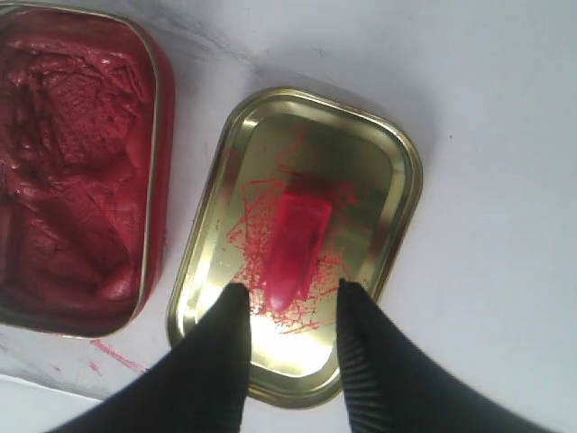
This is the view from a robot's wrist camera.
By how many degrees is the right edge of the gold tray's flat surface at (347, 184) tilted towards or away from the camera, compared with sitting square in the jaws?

towards the camera by 4°

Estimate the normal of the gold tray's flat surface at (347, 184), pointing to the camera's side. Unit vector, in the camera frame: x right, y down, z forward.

[-0.08, 0.20, -0.98]

